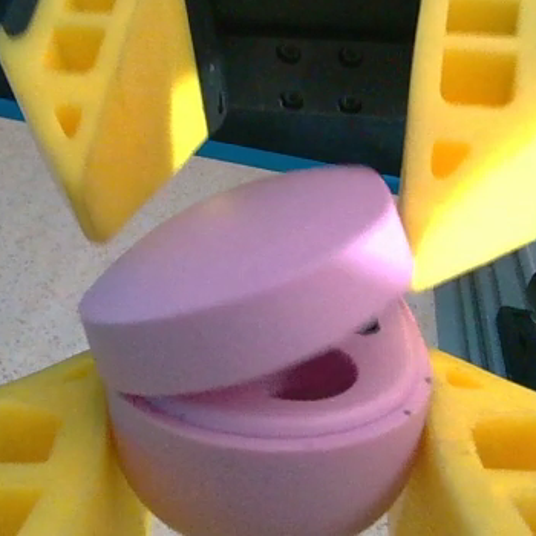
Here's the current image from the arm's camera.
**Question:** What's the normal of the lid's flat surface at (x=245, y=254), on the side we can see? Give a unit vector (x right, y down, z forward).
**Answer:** (-0.32, -0.85, -0.42)

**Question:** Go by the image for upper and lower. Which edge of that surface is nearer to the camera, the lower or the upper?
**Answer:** the lower edge

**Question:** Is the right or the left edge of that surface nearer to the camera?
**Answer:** the right edge

